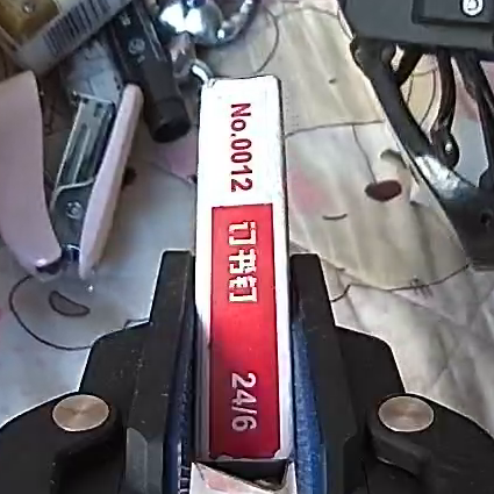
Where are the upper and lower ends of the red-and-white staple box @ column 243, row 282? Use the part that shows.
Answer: column 243, row 76 and column 241, row 486
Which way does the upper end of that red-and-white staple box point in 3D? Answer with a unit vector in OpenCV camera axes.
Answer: (0.00, -0.94, 0.35)
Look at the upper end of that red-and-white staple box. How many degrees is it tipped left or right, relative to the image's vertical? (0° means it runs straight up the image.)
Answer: 0°
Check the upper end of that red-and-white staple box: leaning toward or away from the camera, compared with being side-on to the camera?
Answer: away from the camera
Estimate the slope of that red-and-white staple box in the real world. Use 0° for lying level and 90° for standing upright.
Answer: 3°
